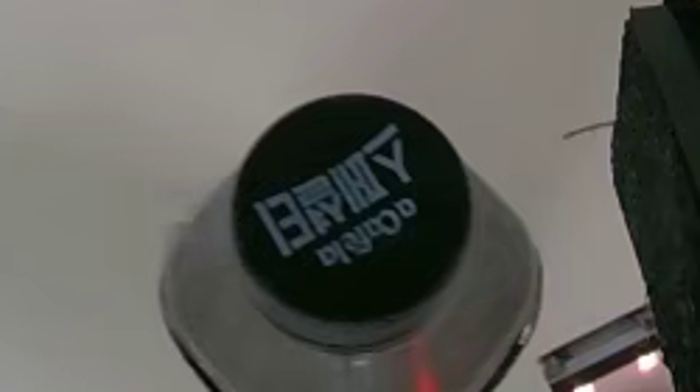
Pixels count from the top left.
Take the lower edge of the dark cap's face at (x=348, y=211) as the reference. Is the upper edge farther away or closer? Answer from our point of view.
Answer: Farther away
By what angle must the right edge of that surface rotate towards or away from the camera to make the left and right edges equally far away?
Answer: 0°
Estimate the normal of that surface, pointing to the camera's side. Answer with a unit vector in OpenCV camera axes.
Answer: x=0.00, y=-0.28, z=-0.96
